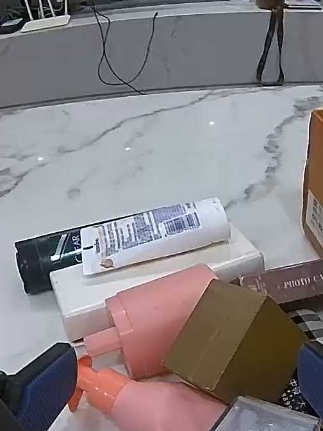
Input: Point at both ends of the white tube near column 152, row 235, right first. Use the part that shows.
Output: column 227, row 217 and column 78, row 252
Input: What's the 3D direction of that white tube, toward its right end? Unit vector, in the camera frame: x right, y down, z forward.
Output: [0.97, -0.23, -0.09]
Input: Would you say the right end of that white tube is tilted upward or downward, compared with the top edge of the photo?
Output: up
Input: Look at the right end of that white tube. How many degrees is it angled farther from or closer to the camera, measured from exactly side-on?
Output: 7° closer
